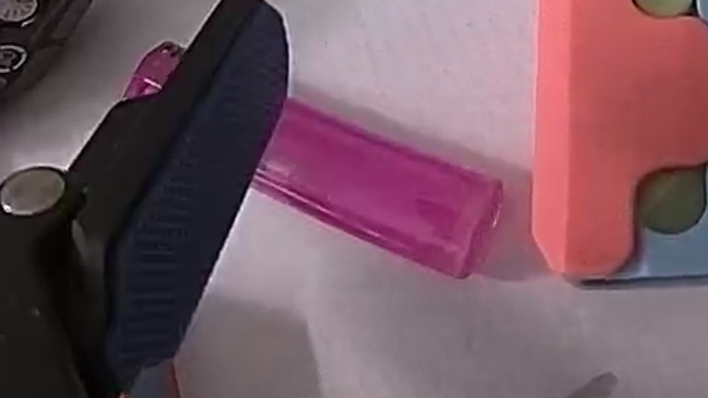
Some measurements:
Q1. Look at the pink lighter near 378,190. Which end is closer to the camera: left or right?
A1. right

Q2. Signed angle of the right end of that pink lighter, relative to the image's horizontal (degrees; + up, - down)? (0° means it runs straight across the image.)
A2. -25

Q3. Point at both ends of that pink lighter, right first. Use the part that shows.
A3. 488,239 and 270,136

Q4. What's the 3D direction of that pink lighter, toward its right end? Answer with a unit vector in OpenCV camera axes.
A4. [0.82, 0.40, -0.42]

